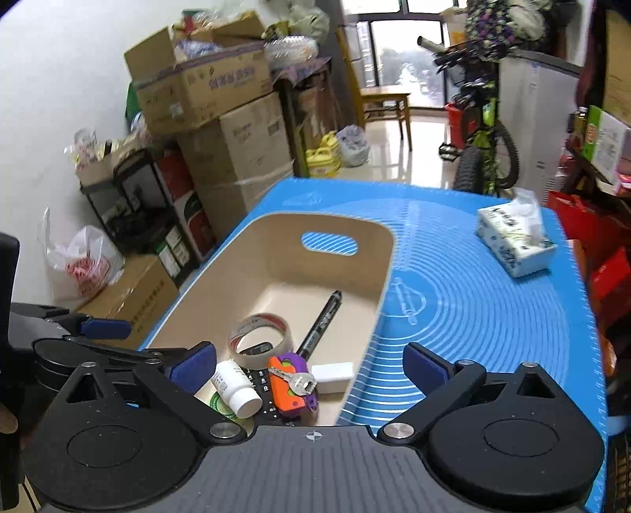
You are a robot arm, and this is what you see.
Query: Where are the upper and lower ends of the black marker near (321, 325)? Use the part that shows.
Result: (340, 291) and (300, 358)
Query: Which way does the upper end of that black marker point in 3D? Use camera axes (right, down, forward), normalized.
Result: [0.46, -0.62, 0.64]
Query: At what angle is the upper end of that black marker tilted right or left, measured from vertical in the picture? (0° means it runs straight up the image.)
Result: right by 31°
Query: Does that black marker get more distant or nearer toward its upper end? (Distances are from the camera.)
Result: more distant
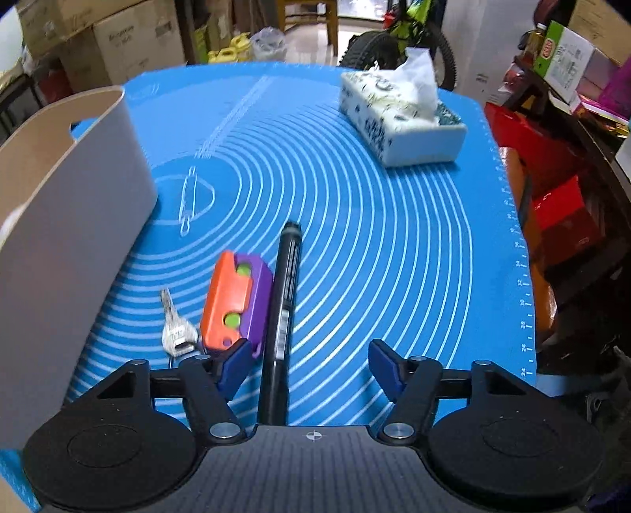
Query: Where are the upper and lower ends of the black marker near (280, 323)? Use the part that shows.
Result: (293, 221) and (269, 425)
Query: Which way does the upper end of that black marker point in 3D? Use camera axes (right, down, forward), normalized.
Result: [0.06, -0.84, 0.54]
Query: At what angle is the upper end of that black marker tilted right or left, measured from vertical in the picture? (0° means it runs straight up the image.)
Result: right by 7°
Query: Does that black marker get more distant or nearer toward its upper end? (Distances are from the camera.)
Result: more distant
